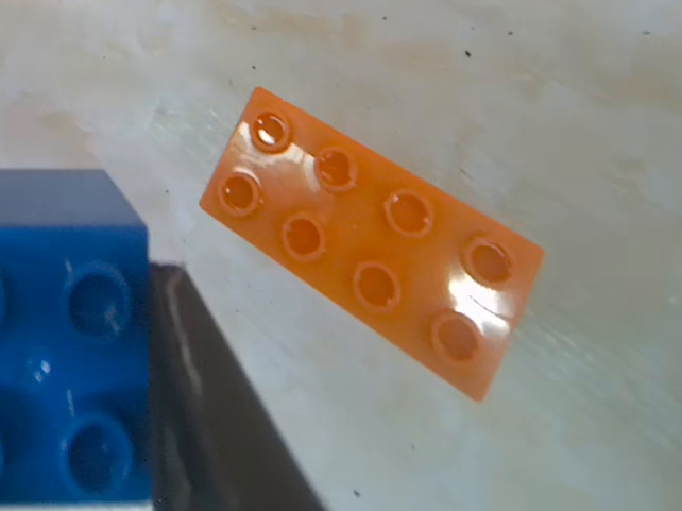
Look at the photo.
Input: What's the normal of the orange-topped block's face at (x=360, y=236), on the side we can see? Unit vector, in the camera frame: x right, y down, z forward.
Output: x=-0.04, y=-0.01, z=-1.00
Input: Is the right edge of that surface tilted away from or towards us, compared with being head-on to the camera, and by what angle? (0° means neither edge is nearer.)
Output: 1 degree towards
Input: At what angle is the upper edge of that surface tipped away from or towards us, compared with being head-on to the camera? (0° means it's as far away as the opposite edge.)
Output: 2 degrees away
